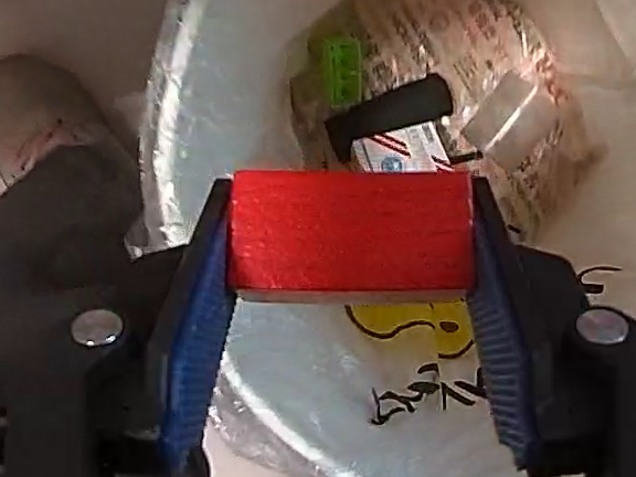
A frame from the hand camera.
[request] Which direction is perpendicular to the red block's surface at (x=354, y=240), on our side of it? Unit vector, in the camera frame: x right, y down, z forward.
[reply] (-0.08, -0.12, -0.99)
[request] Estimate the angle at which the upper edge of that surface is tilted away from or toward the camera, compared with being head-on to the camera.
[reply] Away by 7 degrees
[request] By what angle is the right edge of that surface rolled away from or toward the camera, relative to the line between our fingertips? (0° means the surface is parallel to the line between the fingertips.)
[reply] Toward by 2 degrees
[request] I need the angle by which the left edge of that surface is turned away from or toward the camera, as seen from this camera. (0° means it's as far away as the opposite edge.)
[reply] Away by 2 degrees
